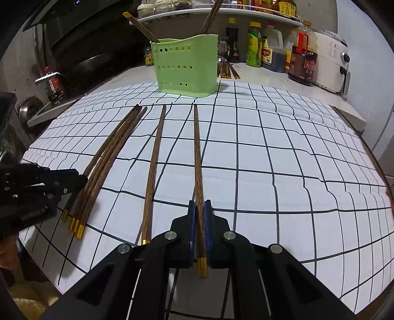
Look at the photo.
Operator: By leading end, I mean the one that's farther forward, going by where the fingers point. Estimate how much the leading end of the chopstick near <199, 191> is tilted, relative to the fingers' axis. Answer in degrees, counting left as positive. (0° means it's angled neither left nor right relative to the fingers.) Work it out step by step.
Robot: Ends: upper <195, 103>; lower <202, 277>
Axis, lower to upper (right, down, forward): x=-0.02, y=-0.71, z=0.70
Fingers: x=0.01, y=-0.20, z=0.98
Result: 2
